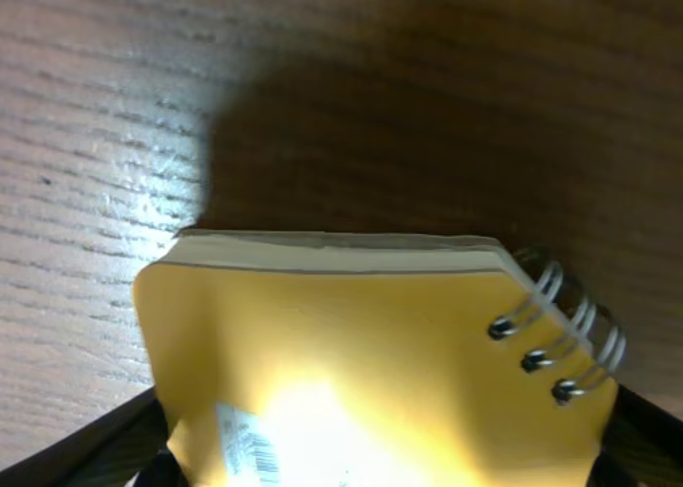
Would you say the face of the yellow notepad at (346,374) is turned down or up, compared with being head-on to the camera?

Down

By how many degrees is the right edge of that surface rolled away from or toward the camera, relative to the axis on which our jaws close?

Toward by 1°

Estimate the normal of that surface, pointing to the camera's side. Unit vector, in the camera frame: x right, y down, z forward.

[-0.12, 0.30, -0.95]

